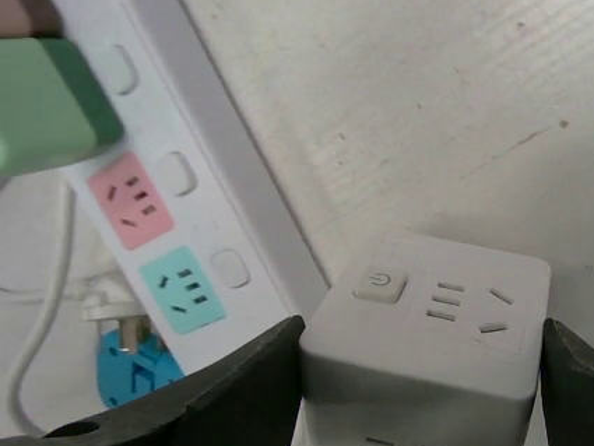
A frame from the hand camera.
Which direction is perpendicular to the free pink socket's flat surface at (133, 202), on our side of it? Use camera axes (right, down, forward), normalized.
(-0.55, 0.29, -0.78)
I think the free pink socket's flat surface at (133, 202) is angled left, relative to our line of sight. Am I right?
yes
